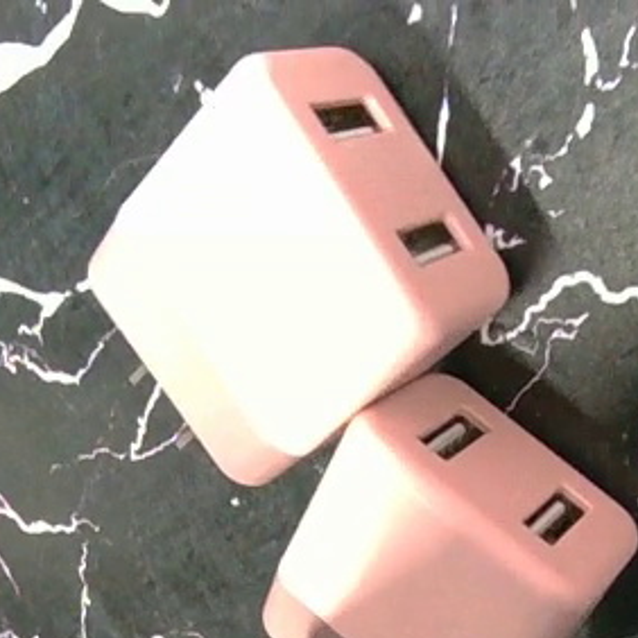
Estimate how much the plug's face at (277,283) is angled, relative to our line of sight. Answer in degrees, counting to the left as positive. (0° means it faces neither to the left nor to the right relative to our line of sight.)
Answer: 35
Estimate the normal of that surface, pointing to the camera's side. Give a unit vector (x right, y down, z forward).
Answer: x=-0.53, y=0.22, z=-0.82
